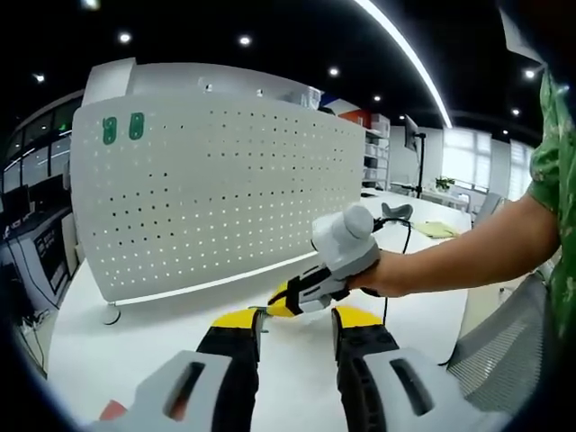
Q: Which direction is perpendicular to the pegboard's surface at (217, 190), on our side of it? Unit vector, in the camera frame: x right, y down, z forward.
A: (0.57, 0.26, -0.78)
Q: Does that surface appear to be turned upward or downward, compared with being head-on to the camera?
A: down
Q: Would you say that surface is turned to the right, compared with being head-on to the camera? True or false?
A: true
